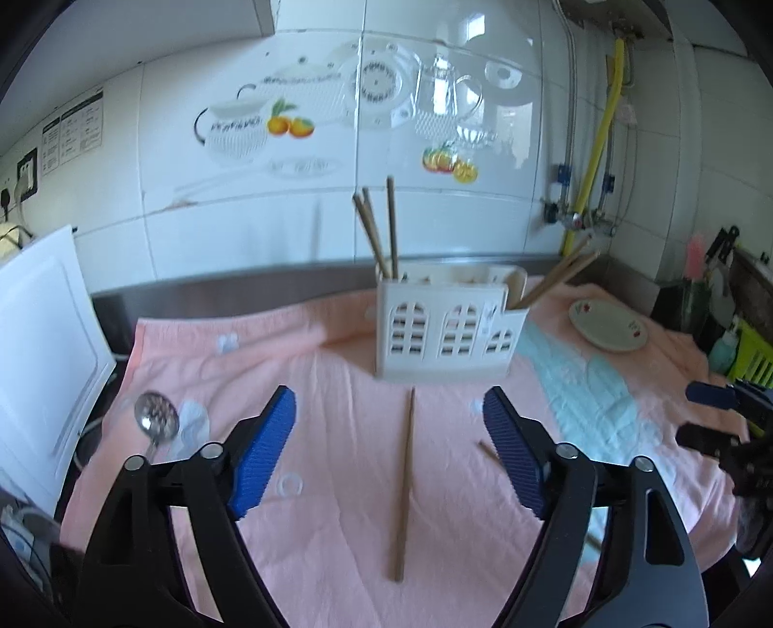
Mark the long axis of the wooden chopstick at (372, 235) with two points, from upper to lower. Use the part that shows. (356, 192) and (387, 279)
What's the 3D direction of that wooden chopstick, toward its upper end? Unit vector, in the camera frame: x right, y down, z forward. [-0.27, -0.68, -0.68]
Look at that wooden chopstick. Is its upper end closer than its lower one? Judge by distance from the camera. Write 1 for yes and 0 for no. 1
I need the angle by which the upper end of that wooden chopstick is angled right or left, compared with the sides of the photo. Left by 20°.
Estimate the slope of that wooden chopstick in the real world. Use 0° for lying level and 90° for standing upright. 67°.
